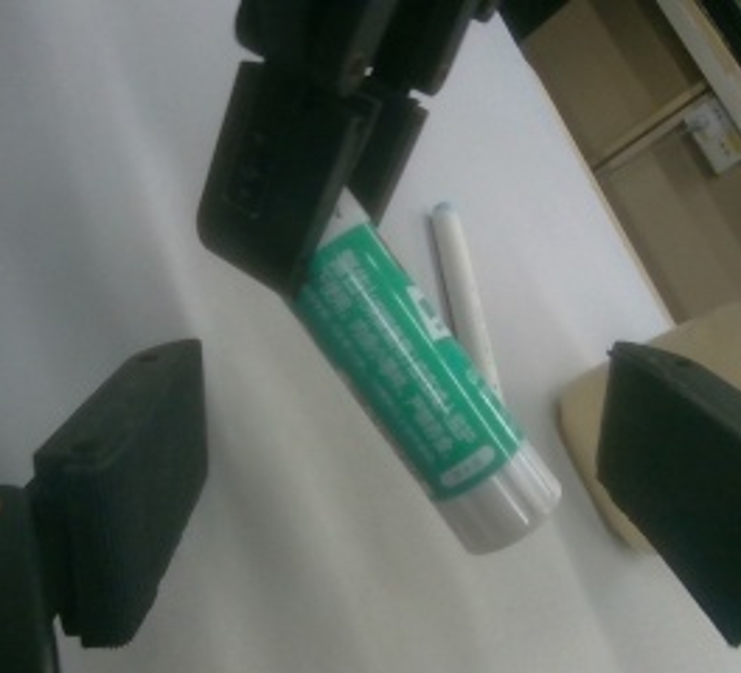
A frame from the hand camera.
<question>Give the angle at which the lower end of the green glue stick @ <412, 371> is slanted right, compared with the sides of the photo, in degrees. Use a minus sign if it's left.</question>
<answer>34</answer>
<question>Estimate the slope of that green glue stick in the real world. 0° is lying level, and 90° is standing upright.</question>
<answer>0 degrees</answer>
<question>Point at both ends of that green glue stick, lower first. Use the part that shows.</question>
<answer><523, 535> and <307, 217></answer>
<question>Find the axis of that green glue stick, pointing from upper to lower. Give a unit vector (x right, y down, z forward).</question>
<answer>(0.56, 0.83, 0.00)</answer>
